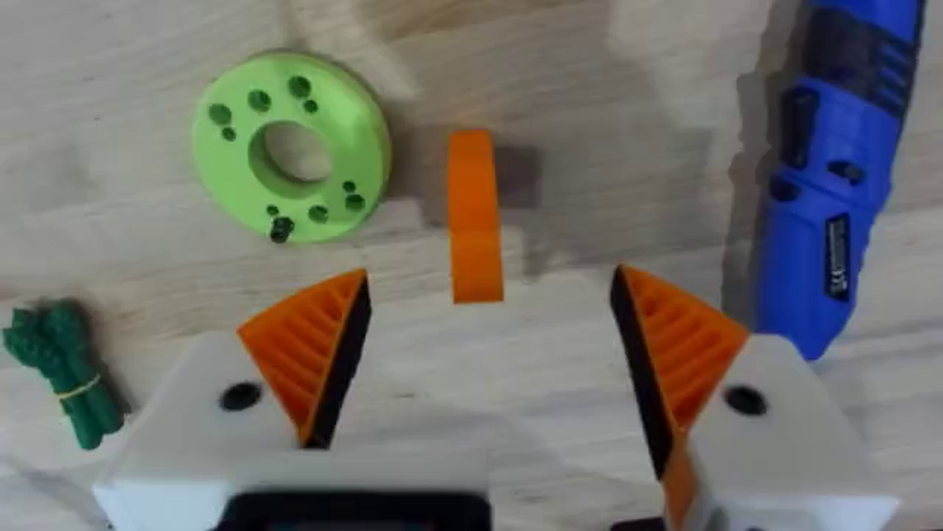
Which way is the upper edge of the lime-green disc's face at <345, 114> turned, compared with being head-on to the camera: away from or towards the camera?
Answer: Towards the camera.
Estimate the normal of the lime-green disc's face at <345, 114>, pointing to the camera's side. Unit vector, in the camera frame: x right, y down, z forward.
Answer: [0.02, 0.51, -0.86]
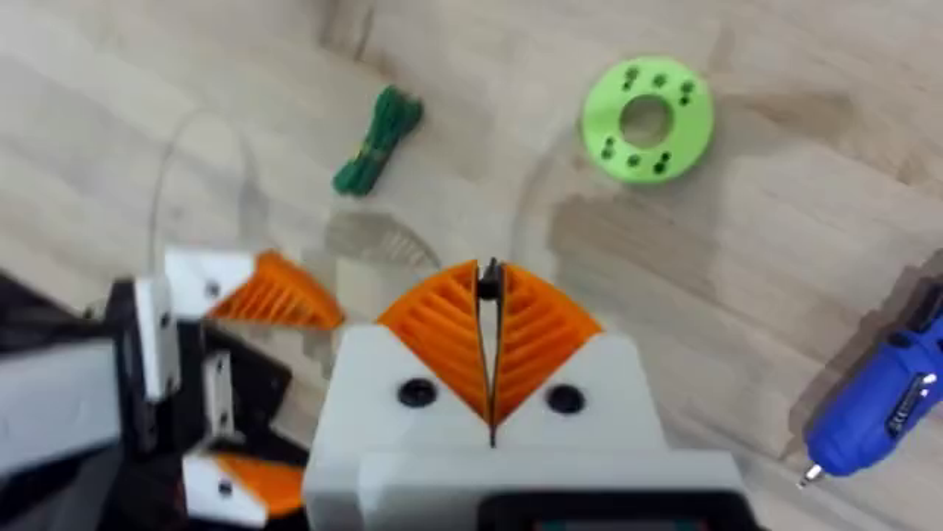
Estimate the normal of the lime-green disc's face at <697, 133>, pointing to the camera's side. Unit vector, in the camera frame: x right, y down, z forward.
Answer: [-0.22, 0.20, -0.96]
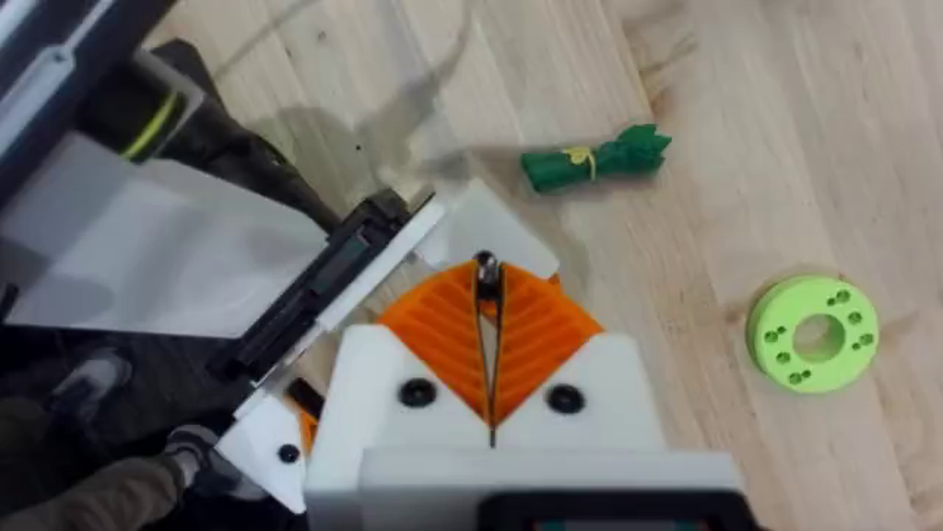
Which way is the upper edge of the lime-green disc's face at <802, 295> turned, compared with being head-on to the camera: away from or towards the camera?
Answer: Towards the camera.
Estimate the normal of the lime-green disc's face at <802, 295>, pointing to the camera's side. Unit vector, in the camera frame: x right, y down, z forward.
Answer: [-0.03, 0.18, -0.98]
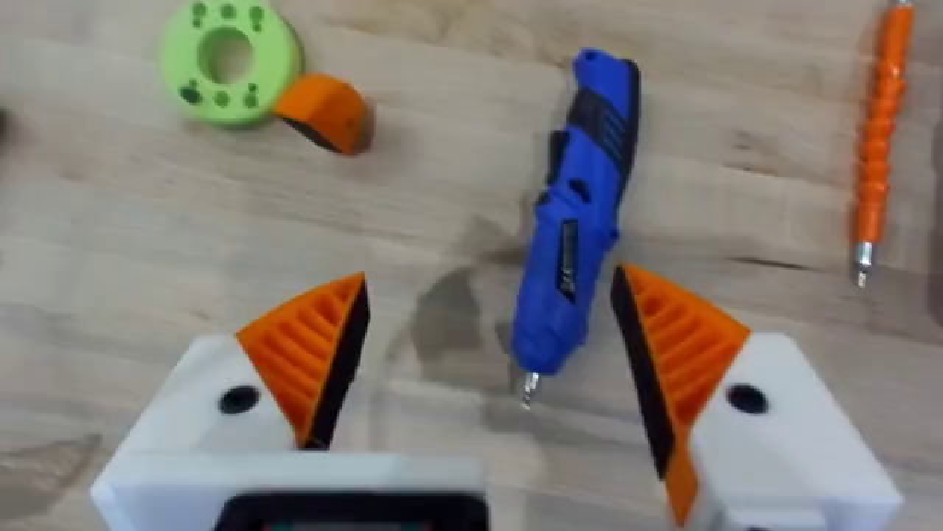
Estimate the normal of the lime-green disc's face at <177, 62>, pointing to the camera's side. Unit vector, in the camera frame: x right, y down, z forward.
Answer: [-0.03, 0.00, -1.00]
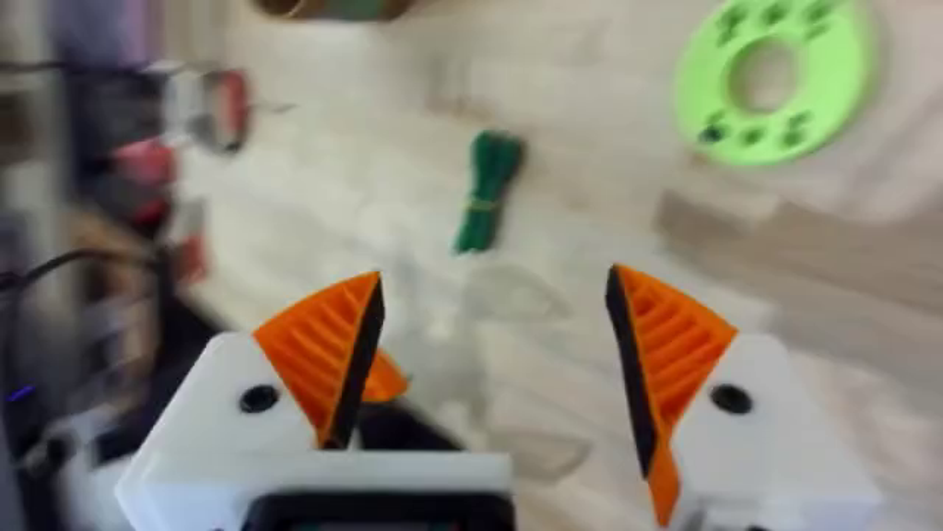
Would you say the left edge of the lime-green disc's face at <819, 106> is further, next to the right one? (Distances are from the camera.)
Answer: Yes.
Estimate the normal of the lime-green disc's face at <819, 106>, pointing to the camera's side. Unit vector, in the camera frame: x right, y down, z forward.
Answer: [-0.66, 0.21, -0.72]
